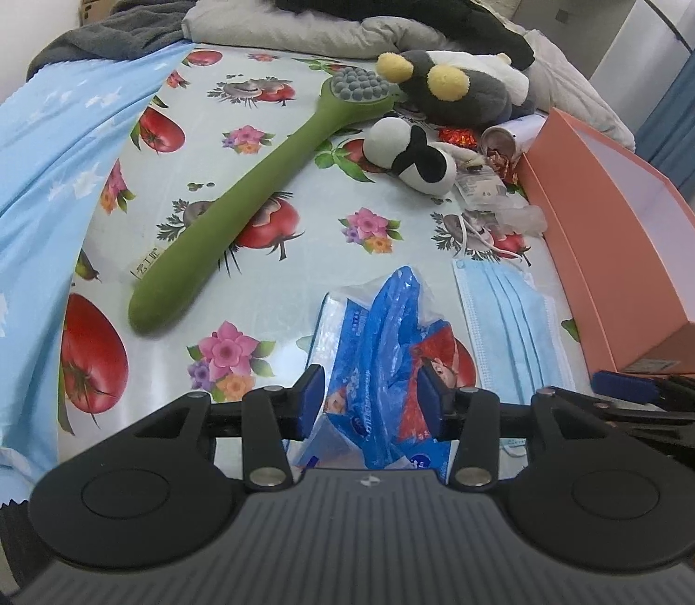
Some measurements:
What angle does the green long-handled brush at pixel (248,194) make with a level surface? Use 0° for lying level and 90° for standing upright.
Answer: 0 degrees
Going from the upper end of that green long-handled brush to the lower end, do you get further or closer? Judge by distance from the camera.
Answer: closer
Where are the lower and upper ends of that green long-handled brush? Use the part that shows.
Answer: (139,334) and (379,74)
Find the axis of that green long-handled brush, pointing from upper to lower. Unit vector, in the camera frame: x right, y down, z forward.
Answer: x=-0.35, y=0.76, z=-0.55
